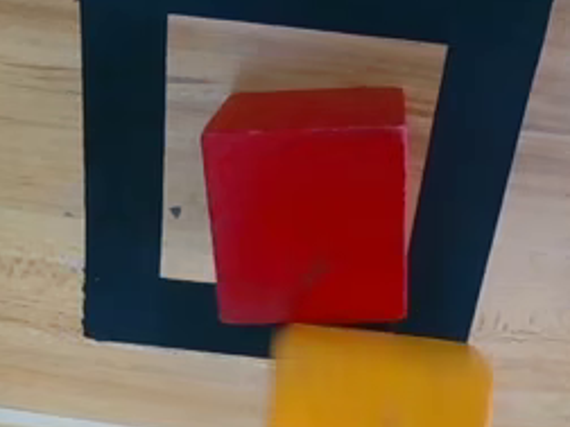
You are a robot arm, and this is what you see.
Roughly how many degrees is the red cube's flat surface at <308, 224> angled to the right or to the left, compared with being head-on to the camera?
left by 5 degrees
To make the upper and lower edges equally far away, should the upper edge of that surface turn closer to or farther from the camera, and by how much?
turn it farther from the camera by 20 degrees
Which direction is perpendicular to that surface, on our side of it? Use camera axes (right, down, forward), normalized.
x=-0.10, y=0.33, z=-0.94
